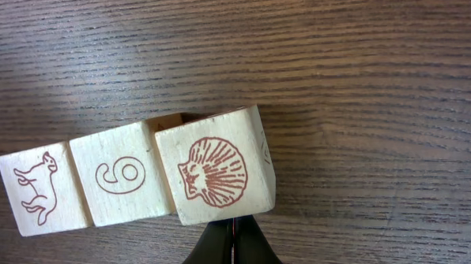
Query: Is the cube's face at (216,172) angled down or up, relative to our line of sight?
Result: down
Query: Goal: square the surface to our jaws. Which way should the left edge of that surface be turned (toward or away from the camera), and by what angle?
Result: turn it 9° toward the camera
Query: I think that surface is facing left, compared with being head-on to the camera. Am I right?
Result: yes
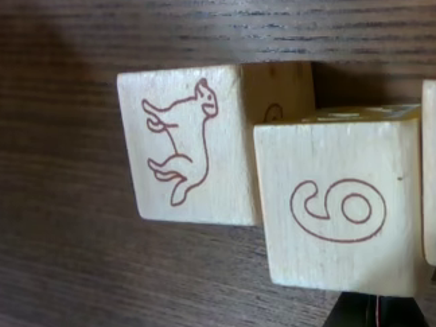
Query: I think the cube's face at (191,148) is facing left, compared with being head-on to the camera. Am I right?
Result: yes
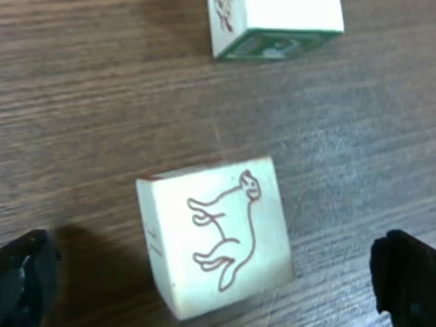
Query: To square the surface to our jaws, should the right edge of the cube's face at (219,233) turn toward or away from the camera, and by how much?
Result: turn it 17° toward the camera
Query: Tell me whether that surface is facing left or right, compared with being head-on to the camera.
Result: right
